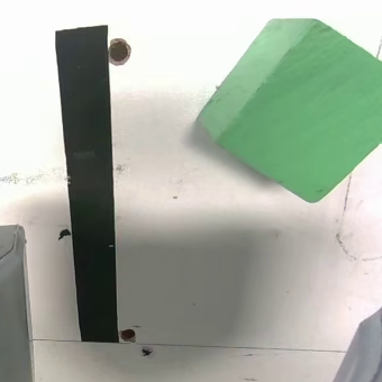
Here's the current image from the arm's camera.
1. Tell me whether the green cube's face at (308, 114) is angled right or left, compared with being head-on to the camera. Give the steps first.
Normal (right, down, forward): x=0.14, y=0.34, z=-0.93
Result: right
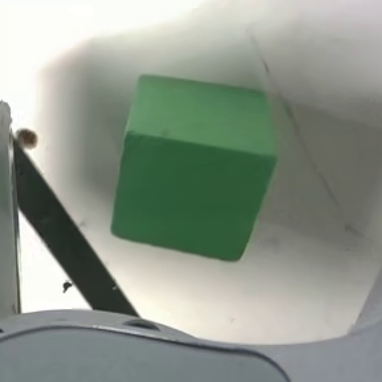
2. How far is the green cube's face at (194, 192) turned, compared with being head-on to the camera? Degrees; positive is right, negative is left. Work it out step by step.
Normal (right, down, forward): x=-0.04, y=0.57, z=-0.82
Result: -2
